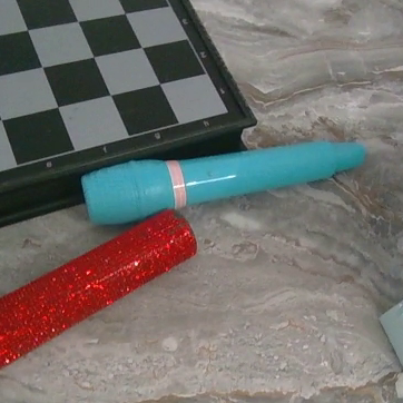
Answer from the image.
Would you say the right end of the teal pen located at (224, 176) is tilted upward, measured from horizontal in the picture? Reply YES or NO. YES
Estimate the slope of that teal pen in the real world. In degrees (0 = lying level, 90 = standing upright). 5°
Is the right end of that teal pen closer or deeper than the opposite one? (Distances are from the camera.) Deeper
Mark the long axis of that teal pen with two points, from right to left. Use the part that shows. (365, 152) and (85, 201)
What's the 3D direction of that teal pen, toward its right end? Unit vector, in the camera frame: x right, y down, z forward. (0.93, -0.18, 0.31)
